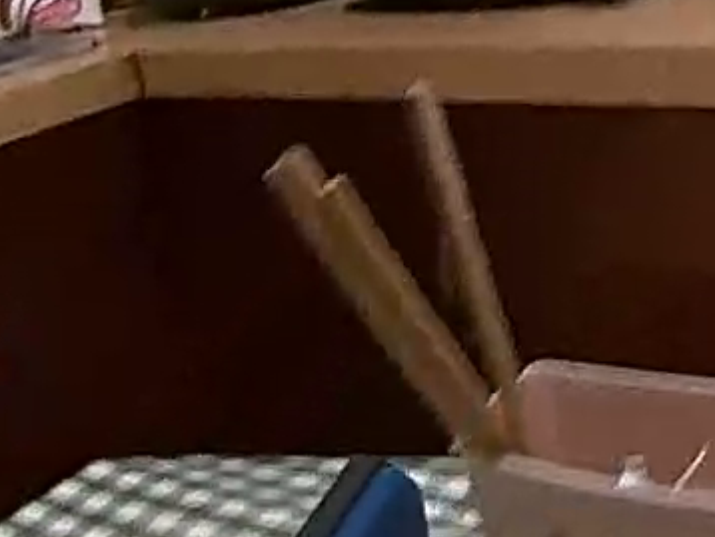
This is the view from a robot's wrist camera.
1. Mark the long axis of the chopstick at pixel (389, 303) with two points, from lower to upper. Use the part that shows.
(500, 451) and (285, 152)
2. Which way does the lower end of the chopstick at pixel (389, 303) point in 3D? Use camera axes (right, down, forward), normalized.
x=0.53, y=0.73, z=0.43
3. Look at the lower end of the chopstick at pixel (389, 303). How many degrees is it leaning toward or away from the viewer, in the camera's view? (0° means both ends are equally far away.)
28° away
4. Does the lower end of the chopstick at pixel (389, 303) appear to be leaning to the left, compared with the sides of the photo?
no
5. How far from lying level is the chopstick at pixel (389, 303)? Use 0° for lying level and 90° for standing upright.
65°
